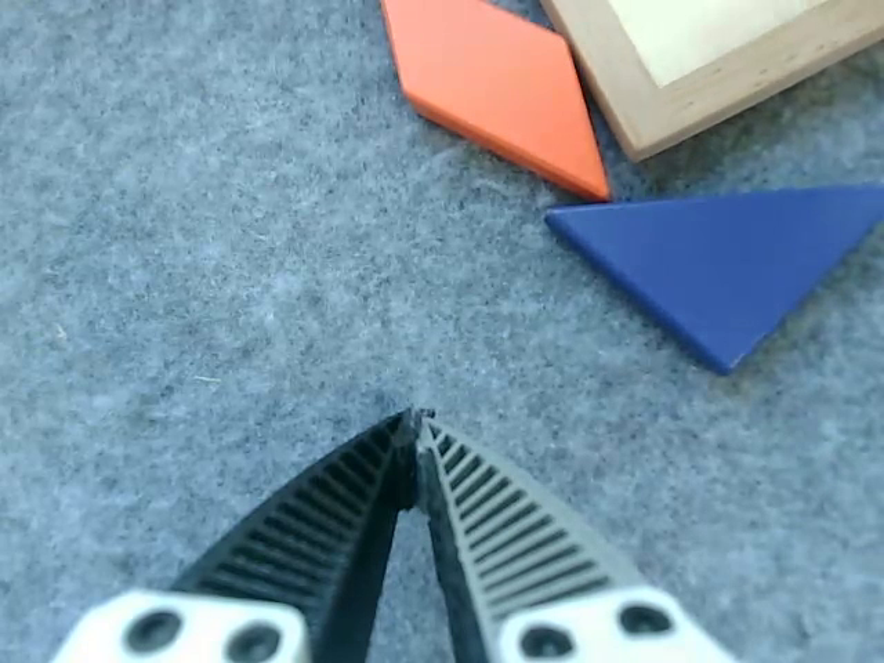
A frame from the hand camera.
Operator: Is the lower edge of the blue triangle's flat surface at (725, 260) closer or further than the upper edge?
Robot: closer
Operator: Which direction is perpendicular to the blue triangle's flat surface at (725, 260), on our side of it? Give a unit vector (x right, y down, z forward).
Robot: [-0.18, -0.07, -0.98]
